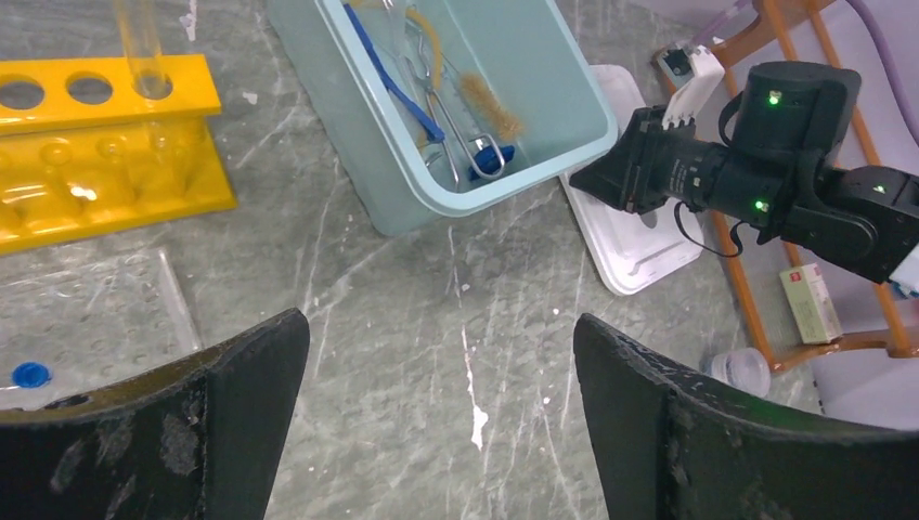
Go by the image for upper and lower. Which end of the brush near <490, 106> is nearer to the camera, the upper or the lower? Lower
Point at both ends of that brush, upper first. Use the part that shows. <462, 74> and <516, 137>
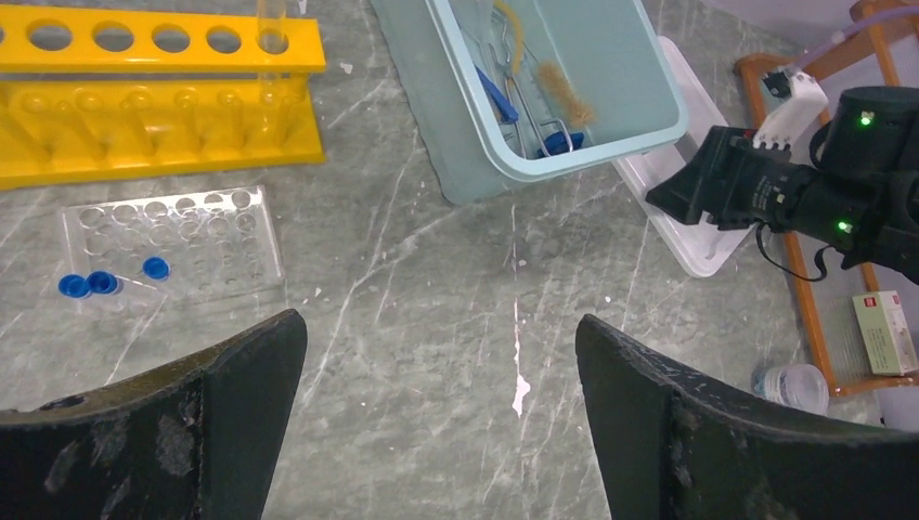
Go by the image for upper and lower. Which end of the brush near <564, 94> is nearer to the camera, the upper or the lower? Lower
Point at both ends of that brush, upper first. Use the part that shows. <540, 62> and <588, 126>
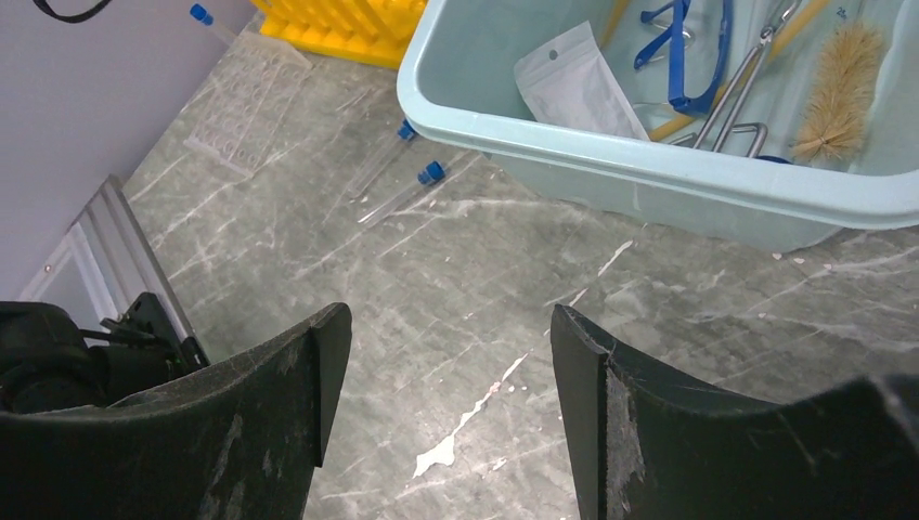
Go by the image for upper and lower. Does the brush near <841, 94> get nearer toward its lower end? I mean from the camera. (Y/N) Y
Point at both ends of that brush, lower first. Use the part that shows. <824, 162> and <861, 19>
